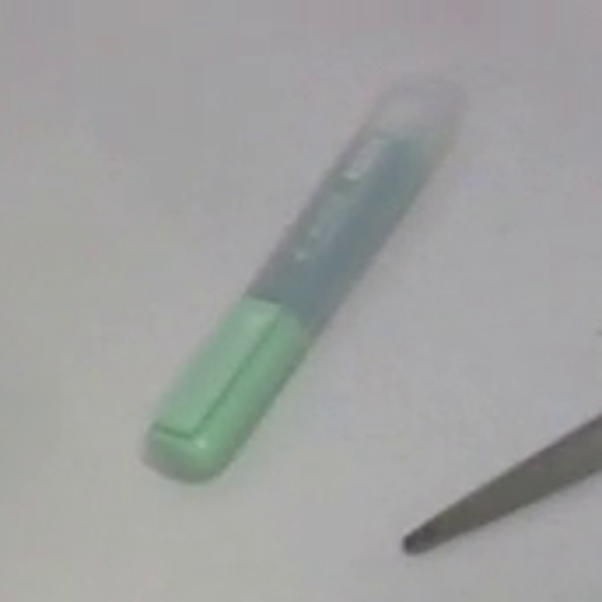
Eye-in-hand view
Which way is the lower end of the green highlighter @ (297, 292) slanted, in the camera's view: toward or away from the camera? toward
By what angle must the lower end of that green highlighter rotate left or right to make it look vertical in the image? turn it right by 35 degrees
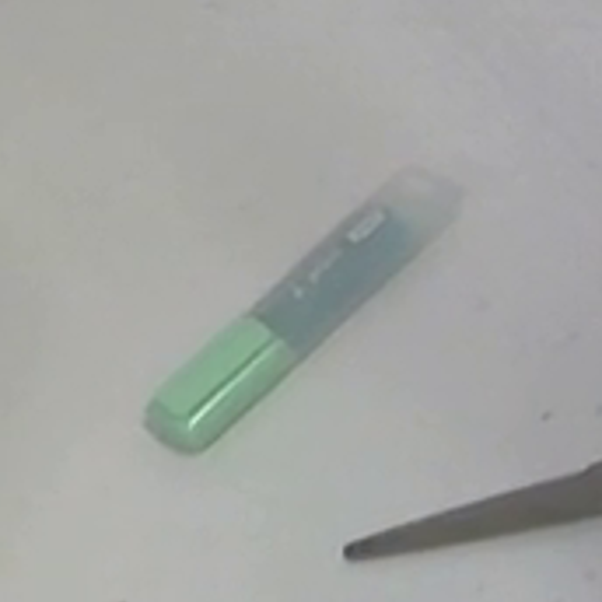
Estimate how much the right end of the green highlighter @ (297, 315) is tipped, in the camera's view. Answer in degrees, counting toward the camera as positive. -20
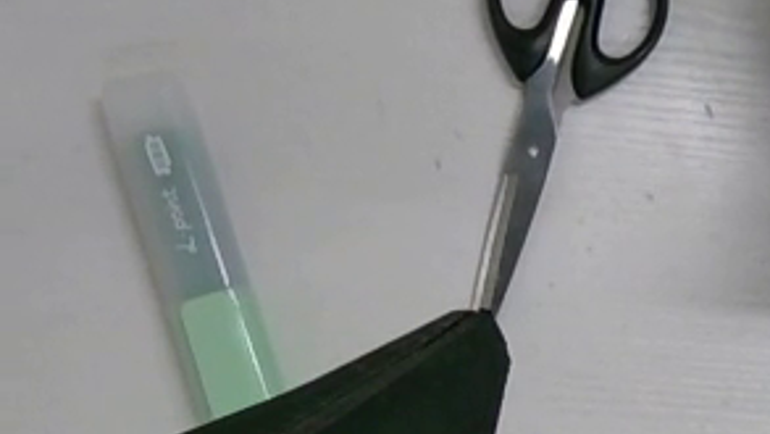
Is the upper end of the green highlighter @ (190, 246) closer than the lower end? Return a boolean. false
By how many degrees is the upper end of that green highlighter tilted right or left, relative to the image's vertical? left by 17 degrees
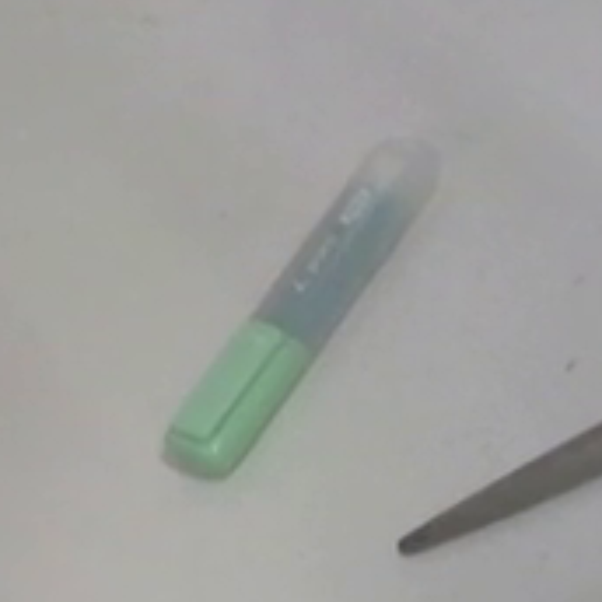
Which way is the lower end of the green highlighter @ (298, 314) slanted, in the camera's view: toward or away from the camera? toward
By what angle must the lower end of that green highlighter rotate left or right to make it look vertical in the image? turn it right by 36 degrees
